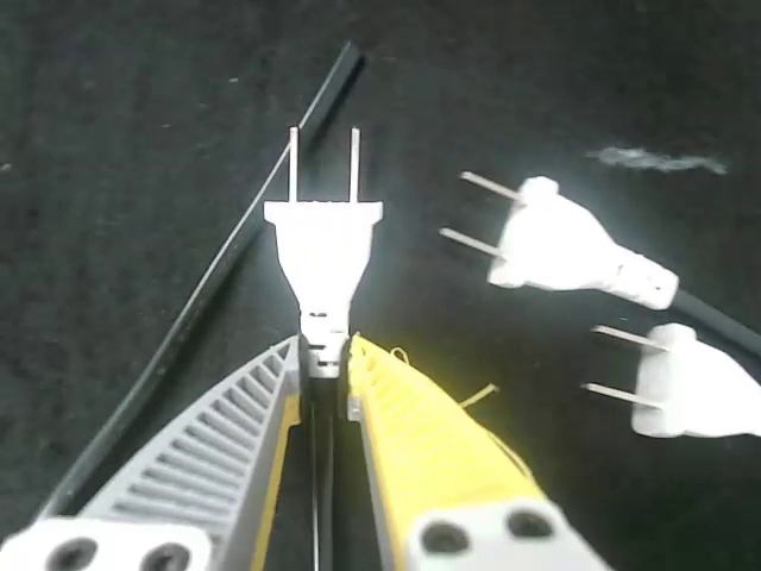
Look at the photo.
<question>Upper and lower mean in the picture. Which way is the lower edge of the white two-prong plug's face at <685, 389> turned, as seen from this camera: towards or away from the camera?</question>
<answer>away</answer>
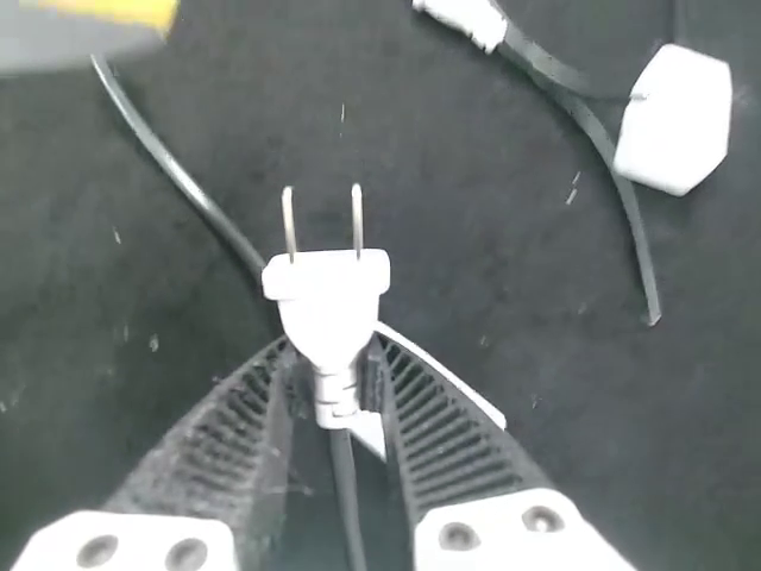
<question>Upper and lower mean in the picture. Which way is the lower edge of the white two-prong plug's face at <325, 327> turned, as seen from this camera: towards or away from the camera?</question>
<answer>away</answer>
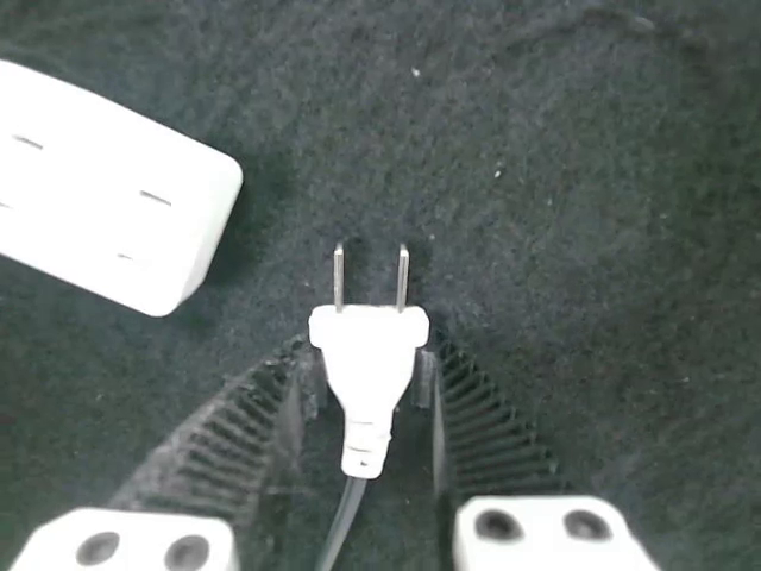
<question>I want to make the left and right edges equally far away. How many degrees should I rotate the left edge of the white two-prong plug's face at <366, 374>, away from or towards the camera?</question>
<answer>turn it towards the camera by 3°</answer>
